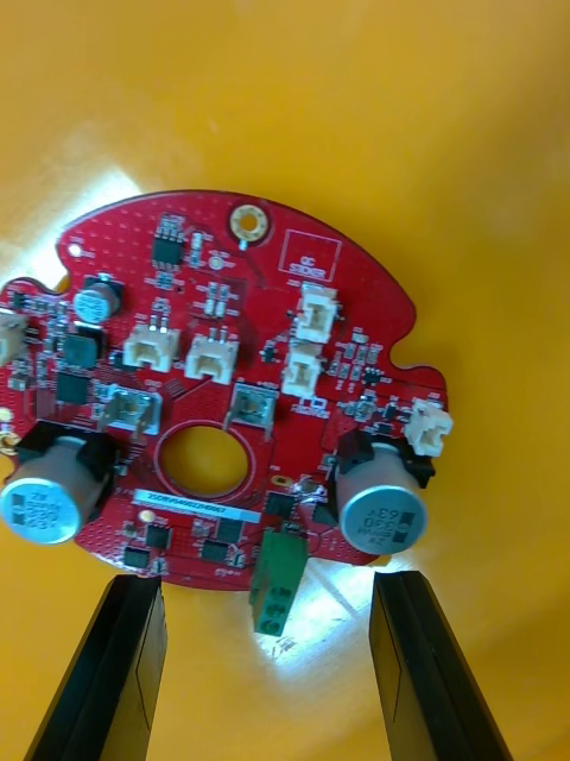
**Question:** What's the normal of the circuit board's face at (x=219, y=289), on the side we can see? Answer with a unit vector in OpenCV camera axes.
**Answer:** (0.00, 0.42, -0.91)

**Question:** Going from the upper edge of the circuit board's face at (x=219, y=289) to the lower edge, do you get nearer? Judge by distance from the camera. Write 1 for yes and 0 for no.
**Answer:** 0

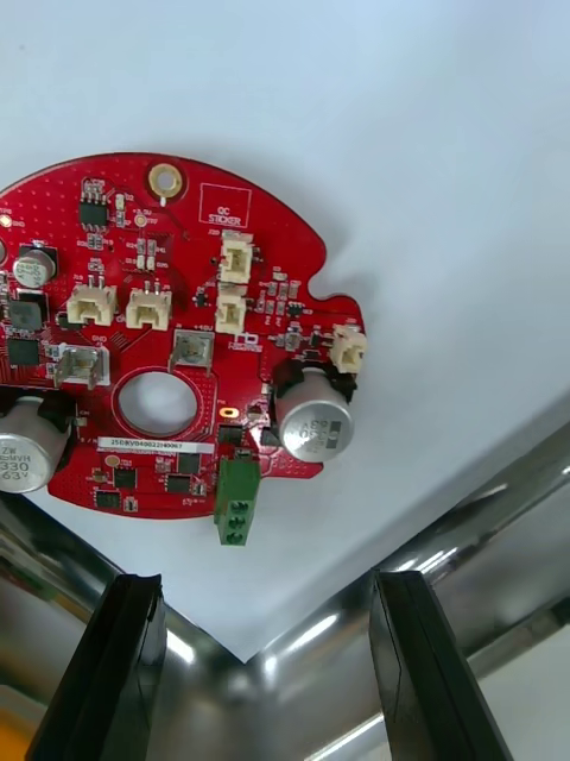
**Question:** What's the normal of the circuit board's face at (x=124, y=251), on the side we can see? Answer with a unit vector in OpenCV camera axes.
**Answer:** (0.11, 0.51, -0.86)

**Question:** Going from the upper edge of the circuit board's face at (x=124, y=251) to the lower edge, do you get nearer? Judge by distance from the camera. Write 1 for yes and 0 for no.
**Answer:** 0

